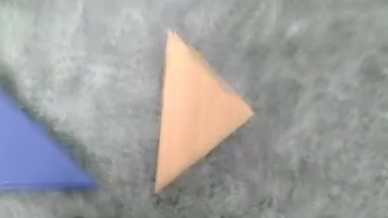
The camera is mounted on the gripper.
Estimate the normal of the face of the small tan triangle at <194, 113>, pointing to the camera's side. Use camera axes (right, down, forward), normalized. [0.05, -0.19, -0.98]
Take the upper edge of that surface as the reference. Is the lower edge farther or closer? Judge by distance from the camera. closer
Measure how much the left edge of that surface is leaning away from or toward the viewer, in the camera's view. 3° toward
